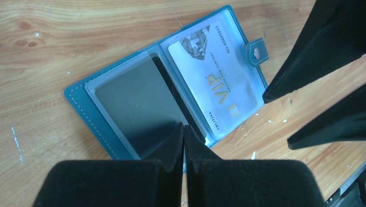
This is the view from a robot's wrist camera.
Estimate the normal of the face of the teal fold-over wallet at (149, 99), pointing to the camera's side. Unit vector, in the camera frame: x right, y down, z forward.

(0.36, -0.01, -0.93)

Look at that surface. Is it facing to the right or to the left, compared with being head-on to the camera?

to the right

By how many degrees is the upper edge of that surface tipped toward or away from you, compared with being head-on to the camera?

away from me by 2 deg

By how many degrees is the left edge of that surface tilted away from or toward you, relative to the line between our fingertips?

toward me by 22 deg

